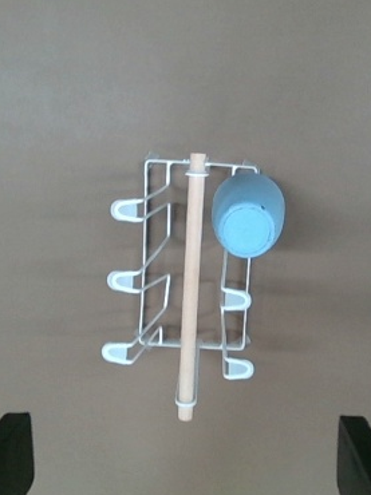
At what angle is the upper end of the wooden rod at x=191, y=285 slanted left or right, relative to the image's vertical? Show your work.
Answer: Ends: upper x=197, y=153; lower x=185, y=420
Result: 3 deg right
